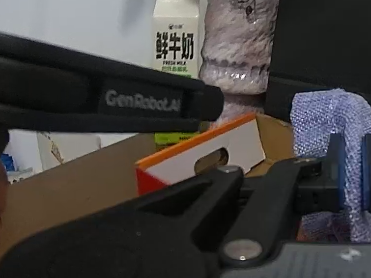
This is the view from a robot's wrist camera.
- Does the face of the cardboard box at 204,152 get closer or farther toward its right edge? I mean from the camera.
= Farther.
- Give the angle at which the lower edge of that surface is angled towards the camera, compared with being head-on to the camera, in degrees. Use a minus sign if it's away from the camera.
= -2
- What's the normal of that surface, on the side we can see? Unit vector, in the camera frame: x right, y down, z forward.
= x=0.71, y=0.01, z=-0.70
